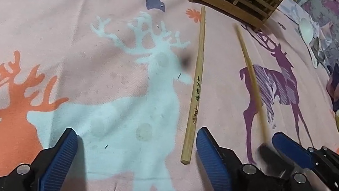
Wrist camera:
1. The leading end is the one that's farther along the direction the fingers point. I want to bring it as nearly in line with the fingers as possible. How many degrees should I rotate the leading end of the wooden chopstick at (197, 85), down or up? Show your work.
Ends: upper (203, 6); lower (184, 164)
Axis, lower to upper (right, down, forward): [0.19, -0.81, 0.55]
Fingers: [-0.17, -0.34, 0.93]
Result: turn it 38° down
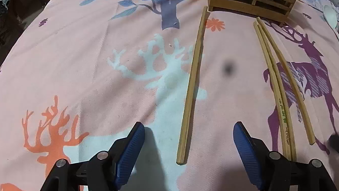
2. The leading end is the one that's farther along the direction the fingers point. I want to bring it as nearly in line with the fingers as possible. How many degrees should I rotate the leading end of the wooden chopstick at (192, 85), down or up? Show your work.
Ends: upper (205, 5); lower (178, 164)
Axis, lower to upper (right, down, forward): [0.21, -0.87, 0.45]
Fingers: [0.11, -0.33, 0.94]
Result: turn it 42° down
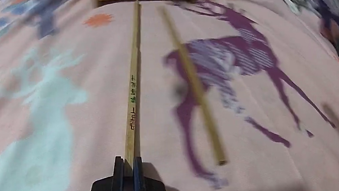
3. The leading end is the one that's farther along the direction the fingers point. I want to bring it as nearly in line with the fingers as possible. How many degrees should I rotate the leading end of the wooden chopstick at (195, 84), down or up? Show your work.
Ends: upper (161, 6); lower (222, 164)
Axis, lower to upper (right, down, forward): [-0.22, -0.78, 0.58]
Fingers: [-0.20, -0.19, 0.96]
Result: turn it 41° down
